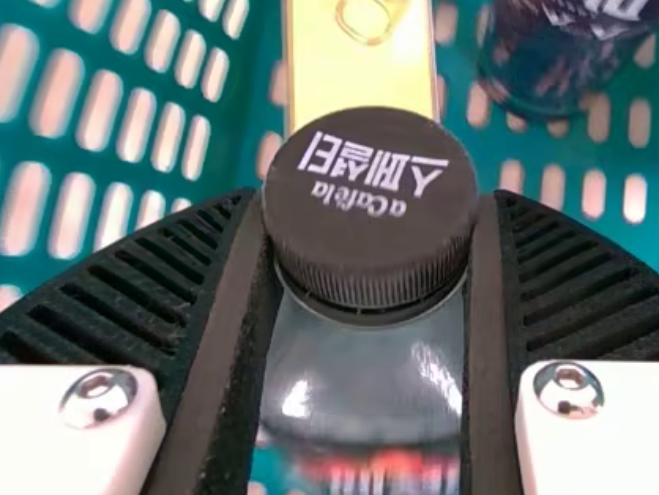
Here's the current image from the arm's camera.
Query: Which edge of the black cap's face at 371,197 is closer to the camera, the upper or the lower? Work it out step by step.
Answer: Normal (right, down, forward): x=-0.10, y=-0.46, z=-0.88
Result: lower
